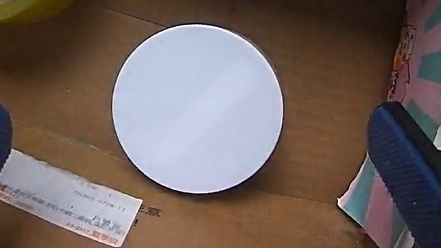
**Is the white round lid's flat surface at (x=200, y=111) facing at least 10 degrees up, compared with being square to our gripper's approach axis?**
yep

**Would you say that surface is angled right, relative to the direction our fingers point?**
nope

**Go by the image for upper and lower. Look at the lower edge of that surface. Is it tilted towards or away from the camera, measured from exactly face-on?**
away

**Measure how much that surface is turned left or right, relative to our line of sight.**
7 degrees left

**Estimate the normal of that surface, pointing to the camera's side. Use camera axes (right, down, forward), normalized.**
(-0.08, 0.19, -0.98)

